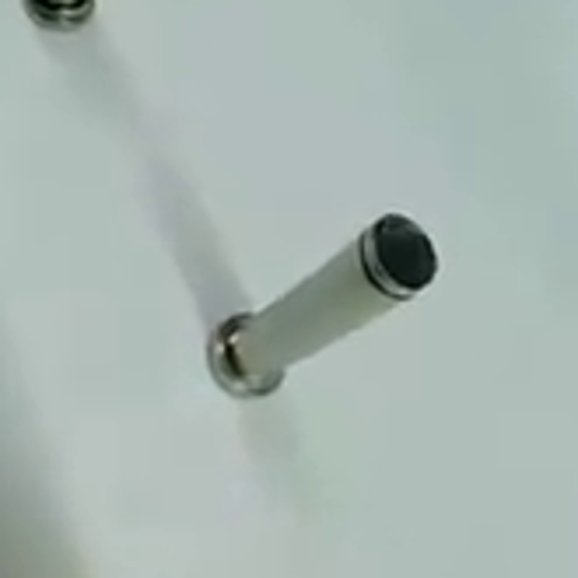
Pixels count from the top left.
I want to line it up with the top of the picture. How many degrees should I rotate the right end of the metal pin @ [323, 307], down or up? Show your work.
Ends: right [428, 237]; left [214, 373]
Result: Turn it 32° down
